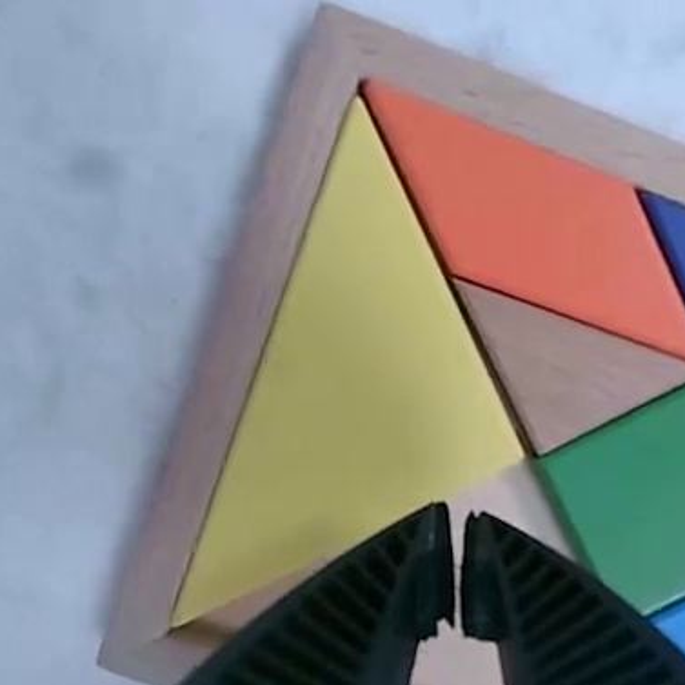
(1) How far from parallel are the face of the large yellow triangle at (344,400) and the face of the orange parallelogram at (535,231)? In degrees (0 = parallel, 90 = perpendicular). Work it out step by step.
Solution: Normal (right, down, forward): [-0.14, -0.04, -0.99]
Other normal: [-0.12, -0.08, -0.99]
Result: 3°.
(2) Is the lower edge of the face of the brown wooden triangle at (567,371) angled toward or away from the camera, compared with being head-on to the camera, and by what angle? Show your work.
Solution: Normal (right, down, forward): [-0.12, -0.07, -0.99]
Result: 2° toward.
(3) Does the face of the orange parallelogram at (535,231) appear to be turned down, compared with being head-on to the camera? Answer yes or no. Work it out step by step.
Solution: Normal (right, down, forward): [-0.12, -0.08, -0.99]
Result: No.
